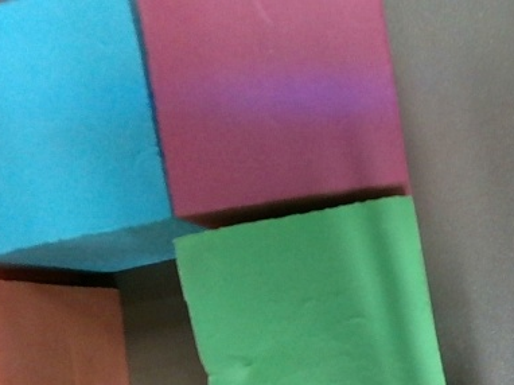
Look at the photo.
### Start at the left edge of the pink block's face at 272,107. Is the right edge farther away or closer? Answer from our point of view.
Closer.

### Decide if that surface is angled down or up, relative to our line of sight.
Up.

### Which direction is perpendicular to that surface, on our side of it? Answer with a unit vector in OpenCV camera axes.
x=-0.32, y=-0.21, z=-0.92

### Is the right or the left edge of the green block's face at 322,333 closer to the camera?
Right.

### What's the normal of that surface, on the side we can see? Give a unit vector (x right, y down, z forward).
x=-0.33, y=-0.21, z=-0.92

